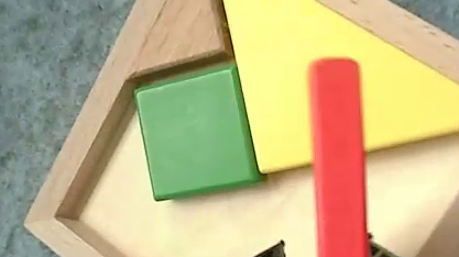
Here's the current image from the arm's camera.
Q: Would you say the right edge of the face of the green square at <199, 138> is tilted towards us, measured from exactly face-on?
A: Yep.
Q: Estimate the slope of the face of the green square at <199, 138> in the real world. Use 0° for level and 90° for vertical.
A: 1 degree.
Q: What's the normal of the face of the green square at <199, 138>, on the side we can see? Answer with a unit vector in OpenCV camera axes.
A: (-0.44, -0.07, -0.89)
